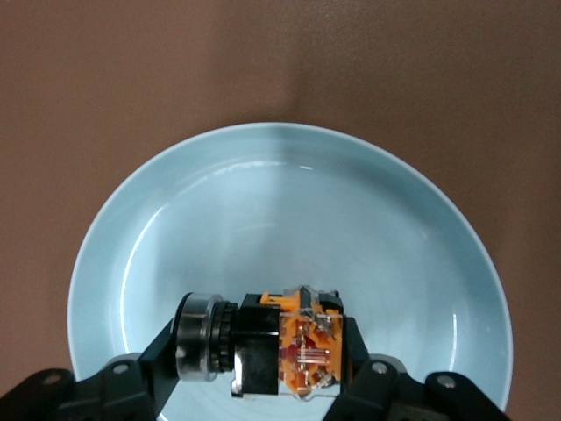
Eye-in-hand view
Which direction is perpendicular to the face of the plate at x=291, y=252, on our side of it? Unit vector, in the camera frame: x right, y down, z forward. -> (-0.11, 0.07, -0.99)
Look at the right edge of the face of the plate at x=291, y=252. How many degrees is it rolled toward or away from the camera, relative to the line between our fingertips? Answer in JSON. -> {"direction": "toward", "degrees": 6}
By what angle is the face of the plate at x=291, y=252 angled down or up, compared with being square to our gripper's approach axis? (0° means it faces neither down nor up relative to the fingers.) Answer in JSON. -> {"direction": "none", "degrees": 0}
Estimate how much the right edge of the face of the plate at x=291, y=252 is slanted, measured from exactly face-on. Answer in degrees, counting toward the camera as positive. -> 5
